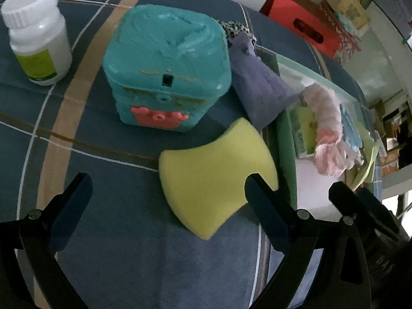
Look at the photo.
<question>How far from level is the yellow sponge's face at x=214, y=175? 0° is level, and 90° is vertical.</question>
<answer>2 deg</answer>
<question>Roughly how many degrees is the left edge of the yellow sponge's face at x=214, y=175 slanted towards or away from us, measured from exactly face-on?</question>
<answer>24 deg towards us</answer>
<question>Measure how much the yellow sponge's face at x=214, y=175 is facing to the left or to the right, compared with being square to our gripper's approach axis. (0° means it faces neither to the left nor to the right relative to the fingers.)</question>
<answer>11 deg to the right</answer>
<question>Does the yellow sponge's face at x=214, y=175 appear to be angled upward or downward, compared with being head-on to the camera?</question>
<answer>Upward</answer>
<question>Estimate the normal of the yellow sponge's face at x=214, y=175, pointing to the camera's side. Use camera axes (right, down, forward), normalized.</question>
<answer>[0.35, -0.26, -0.90]</answer>
